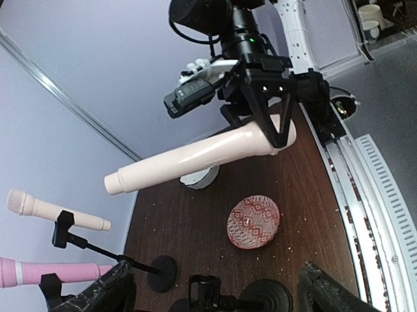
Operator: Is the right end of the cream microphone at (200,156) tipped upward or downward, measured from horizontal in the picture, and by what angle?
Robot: upward by 17°
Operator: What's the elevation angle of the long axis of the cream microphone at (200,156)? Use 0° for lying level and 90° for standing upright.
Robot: 22°
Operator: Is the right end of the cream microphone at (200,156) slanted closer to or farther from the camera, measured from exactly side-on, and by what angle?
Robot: closer to the camera by 5°
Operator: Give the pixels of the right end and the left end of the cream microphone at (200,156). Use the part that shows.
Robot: (295,128) and (105,186)
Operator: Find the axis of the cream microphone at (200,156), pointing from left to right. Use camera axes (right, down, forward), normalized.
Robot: (0.96, -0.29, -0.04)
